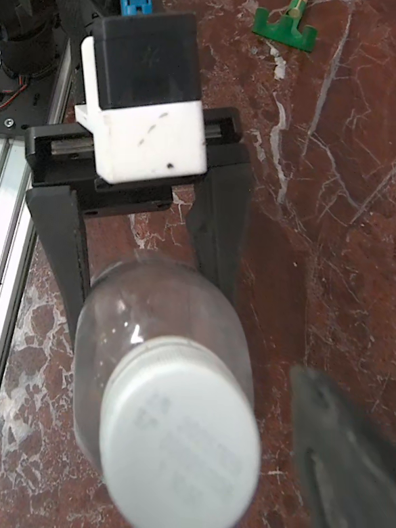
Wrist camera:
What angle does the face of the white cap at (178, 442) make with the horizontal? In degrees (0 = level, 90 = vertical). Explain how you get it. Normal (right, down, forward): (0.15, 0.09, -0.98)
Up: (0.09, -0.31, -0.95)
Result: 24 degrees
